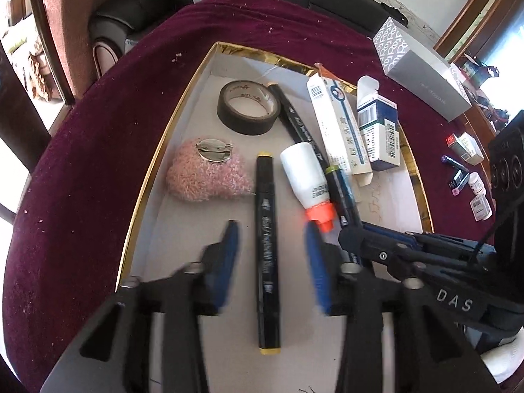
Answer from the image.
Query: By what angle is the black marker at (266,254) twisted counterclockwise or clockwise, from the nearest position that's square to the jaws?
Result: 2 deg counterclockwise
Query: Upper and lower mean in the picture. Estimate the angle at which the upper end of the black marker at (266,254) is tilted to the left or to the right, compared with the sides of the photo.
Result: 2 deg to the left
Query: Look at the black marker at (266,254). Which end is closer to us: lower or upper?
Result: The lower end
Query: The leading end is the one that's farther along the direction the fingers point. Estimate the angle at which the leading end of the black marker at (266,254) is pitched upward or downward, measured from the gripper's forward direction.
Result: 46 deg upward
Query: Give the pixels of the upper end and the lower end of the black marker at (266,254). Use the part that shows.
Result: (264,153) and (270,354)
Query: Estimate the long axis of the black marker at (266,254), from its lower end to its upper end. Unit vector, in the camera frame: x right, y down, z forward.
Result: [-0.01, -0.93, 0.38]
